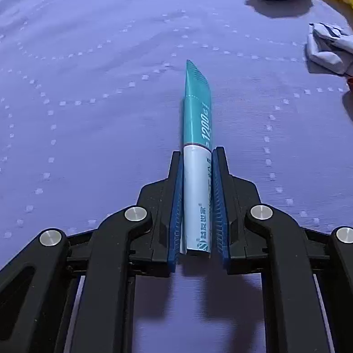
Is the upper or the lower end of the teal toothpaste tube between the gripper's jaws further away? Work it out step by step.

Ends: upper (198, 60); lower (196, 254)
Axis, lower to upper (right, down, forward): [0.05, -0.89, 0.45]
Result: upper

